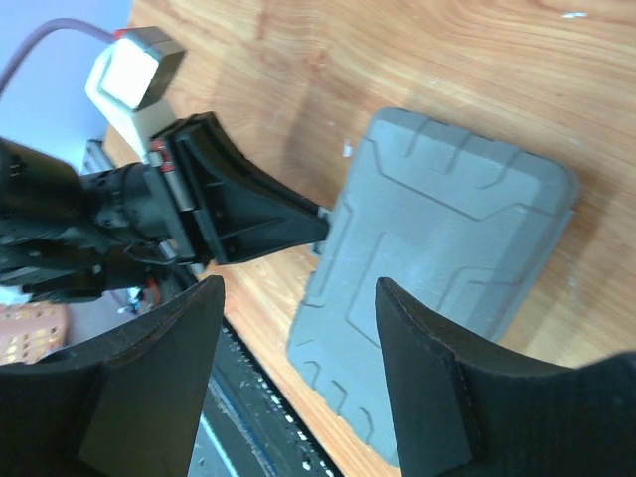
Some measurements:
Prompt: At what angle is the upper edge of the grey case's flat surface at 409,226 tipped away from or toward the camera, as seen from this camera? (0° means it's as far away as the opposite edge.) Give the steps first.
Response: Normal (right, down, forward): [-0.68, 0.03, -0.73]
Result: 1 degree toward the camera

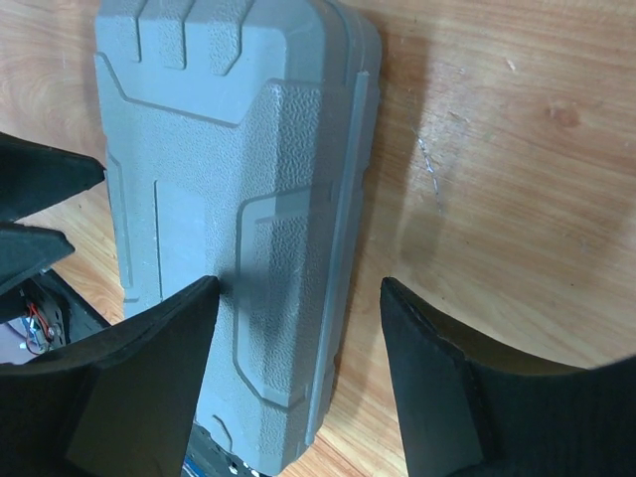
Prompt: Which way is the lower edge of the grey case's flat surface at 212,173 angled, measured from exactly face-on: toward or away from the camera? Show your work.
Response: Normal (right, down, forward): [-0.58, 0.26, -0.77]
Result: away from the camera

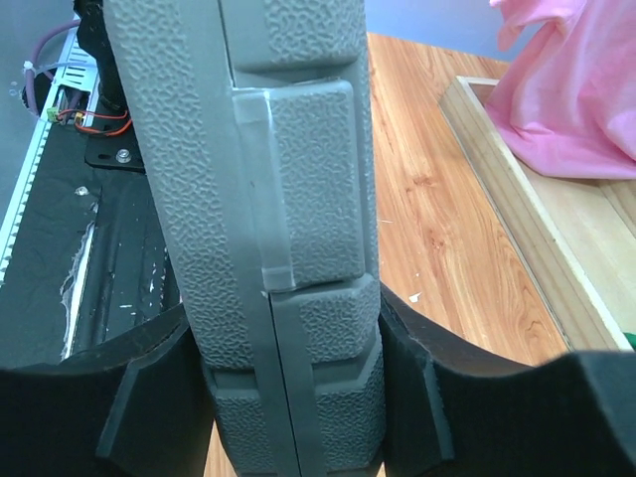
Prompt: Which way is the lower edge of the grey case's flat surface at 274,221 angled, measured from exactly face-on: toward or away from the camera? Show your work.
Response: Normal (right, down, forward): [0.11, 0.34, -0.93]
Result: away from the camera

